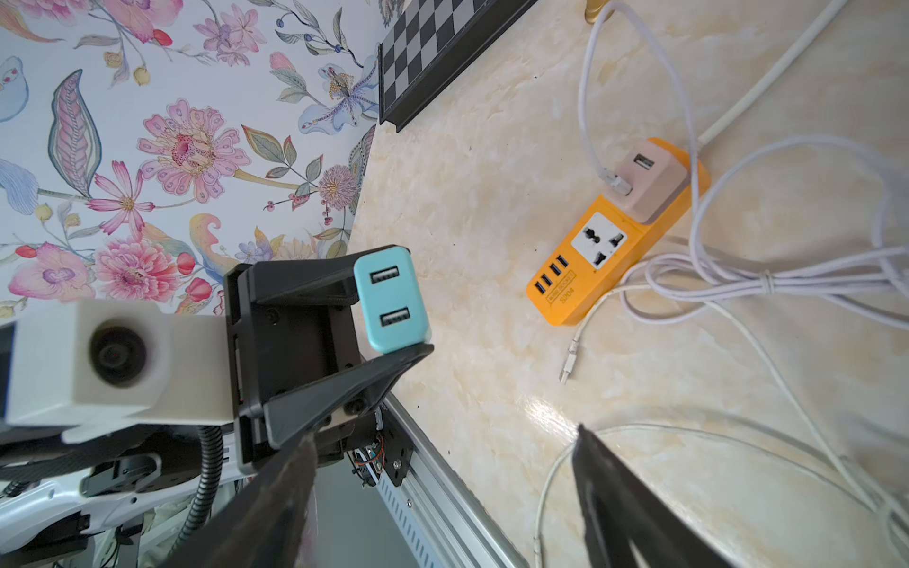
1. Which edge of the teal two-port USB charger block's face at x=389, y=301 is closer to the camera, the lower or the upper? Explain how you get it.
Normal (right, down, forward): [0.03, -0.26, -0.96]
Result: Lower.
